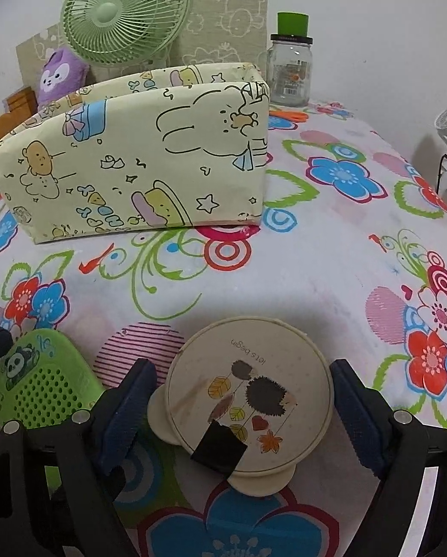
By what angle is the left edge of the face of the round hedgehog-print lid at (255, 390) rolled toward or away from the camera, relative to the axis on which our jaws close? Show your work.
Normal (right, down, forward): (-0.06, -0.62, -0.78)
Line between the fingertips: (1.00, 0.00, -0.07)
Result: 0 degrees
